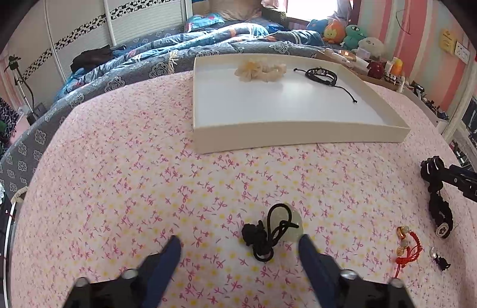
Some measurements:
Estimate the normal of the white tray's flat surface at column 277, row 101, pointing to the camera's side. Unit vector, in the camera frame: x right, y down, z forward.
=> x=0.01, y=-0.68, z=-0.74
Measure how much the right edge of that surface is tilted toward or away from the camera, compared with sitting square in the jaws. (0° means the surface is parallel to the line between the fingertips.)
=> 0°
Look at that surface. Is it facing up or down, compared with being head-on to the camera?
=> up
